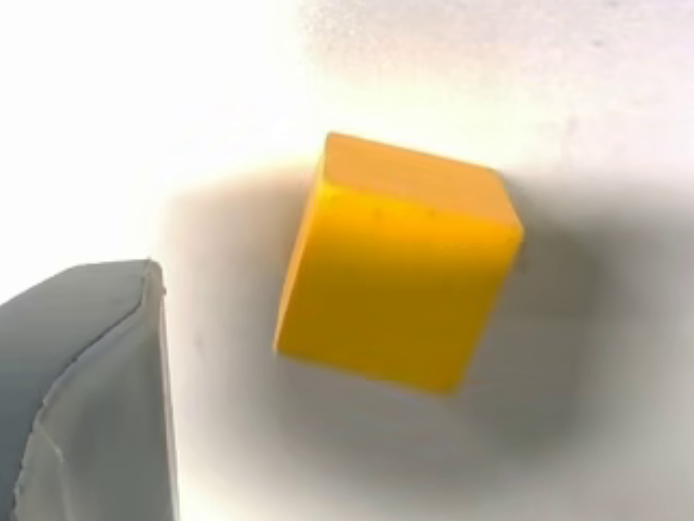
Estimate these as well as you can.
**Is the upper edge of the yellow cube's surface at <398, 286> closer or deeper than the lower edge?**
closer

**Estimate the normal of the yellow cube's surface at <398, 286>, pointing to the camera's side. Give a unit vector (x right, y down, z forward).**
(0.04, 0.41, -0.91)

